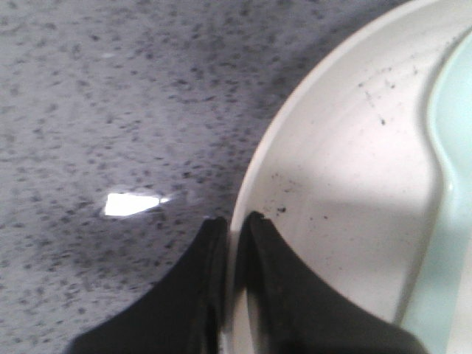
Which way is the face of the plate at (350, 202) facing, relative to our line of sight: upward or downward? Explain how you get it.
Normal (right, down, forward): (0.04, 0.17, -0.98)
Result: down
